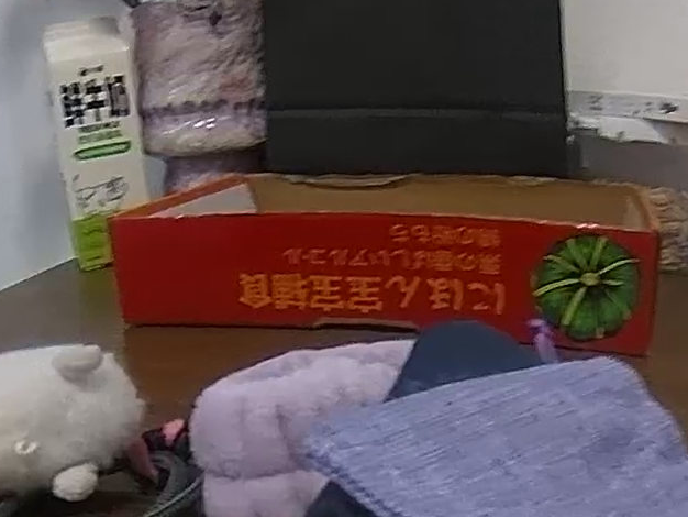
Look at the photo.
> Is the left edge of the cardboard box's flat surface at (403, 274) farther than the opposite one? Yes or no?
yes
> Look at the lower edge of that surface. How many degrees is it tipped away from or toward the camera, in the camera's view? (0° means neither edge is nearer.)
16° away
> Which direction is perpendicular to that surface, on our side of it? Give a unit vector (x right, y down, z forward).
[-0.27, 0.25, -0.93]
